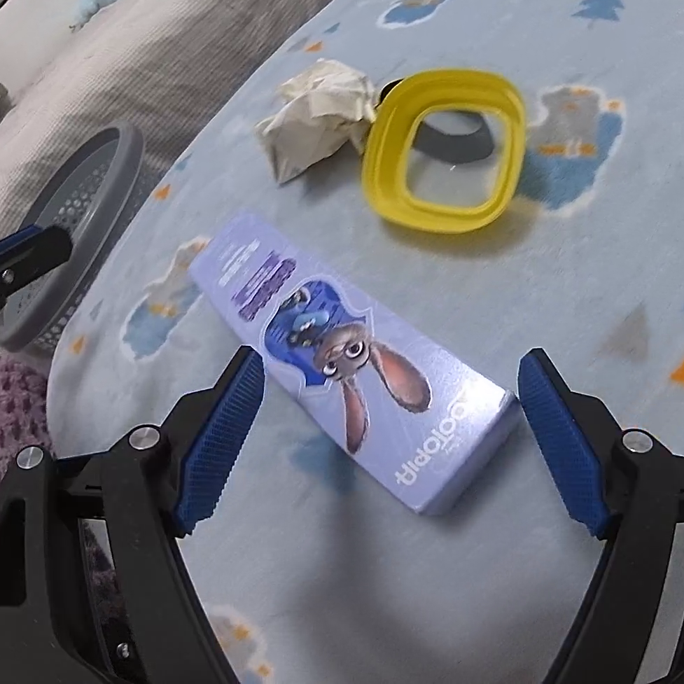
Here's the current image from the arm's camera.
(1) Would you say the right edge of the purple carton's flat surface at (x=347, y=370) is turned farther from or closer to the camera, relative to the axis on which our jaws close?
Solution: Closer
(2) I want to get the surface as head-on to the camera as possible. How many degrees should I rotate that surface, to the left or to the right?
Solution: Turn it right by 28°
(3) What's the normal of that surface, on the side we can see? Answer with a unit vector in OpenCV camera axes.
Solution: (-0.46, -0.33, -0.83)
